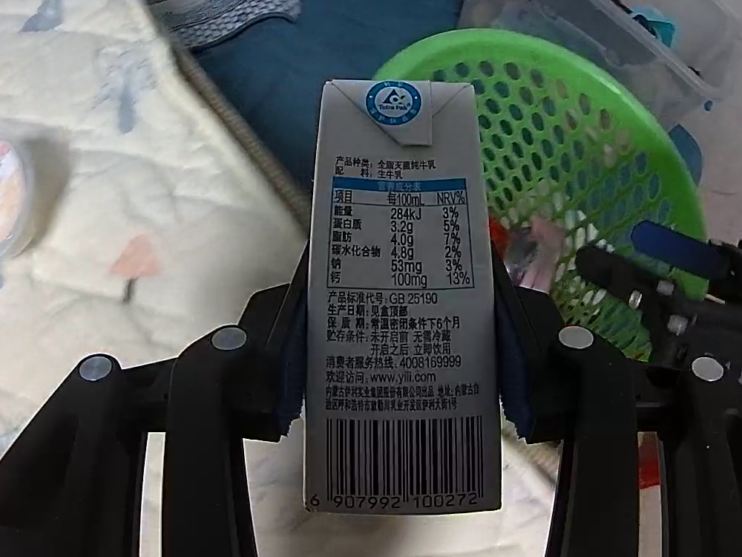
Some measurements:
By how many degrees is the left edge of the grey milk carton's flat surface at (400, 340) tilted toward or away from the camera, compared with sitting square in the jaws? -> Toward the camera by 1 deg
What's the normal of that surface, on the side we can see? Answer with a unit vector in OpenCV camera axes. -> [-0.01, -0.26, -0.97]
